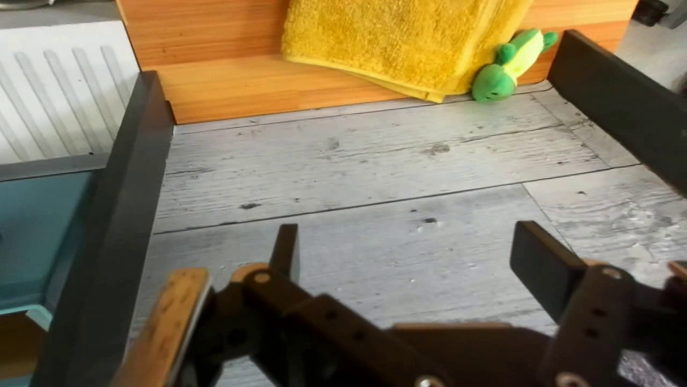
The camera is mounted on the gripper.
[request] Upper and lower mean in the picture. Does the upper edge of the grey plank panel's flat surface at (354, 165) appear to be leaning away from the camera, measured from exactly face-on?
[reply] yes
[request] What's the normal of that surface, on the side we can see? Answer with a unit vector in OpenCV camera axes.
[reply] [-0.01, -0.72, -0.69]
